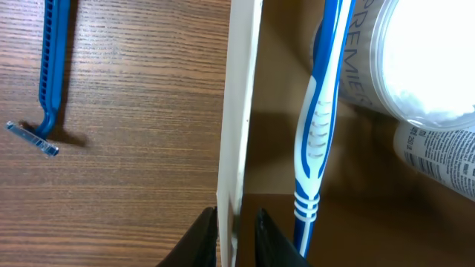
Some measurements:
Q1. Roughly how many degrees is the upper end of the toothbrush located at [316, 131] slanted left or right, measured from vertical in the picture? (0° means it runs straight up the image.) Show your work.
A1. Ends: upper [336, 0]; lower [297, 254]
Result: Right by 9 degrees.

